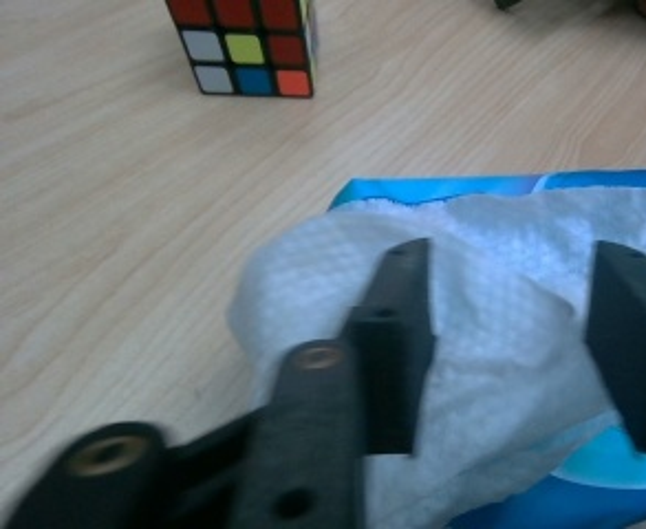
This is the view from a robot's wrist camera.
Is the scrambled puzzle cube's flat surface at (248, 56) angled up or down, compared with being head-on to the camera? Down
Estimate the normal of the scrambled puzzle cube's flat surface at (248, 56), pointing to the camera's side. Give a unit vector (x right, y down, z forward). x=-0.03, y=0.85, z=-0.53
